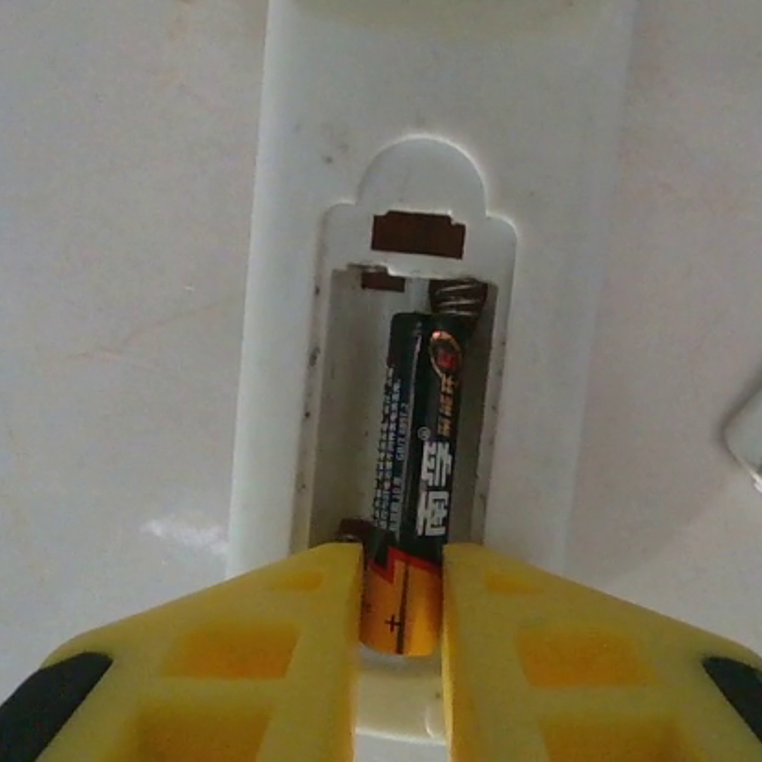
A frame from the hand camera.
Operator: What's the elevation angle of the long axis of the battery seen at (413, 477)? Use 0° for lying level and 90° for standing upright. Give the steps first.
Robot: Ends: upper (429, 313); lower (395, 654)
Axis, lower to upper (right, down, forward): x=0.10, y=-0.99, z=0.01
Up: x=-0.15, y=0.19, z=-0.97
Result: 12 deg
